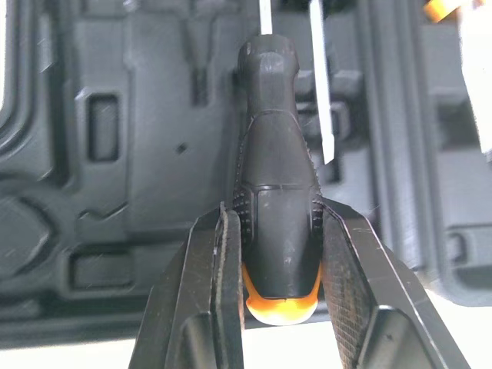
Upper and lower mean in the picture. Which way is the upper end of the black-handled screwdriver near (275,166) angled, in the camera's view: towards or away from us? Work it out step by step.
Ends: upper (262,0); lower (286,324)
Axis, lower to upper (right, down, forward): x=-0.04, y=-0.96, z=0.28
Result: Away
